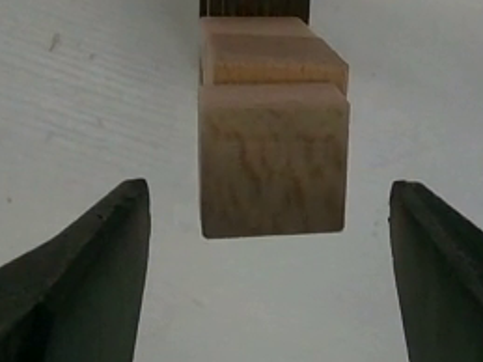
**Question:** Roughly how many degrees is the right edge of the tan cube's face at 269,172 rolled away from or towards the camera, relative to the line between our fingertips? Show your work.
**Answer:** Normal (right, down, forward): [0.08, 0.37, -0.93]
Line between the fingertips: [1.00, 0.00, -0.06]
Result: Away by 8°.

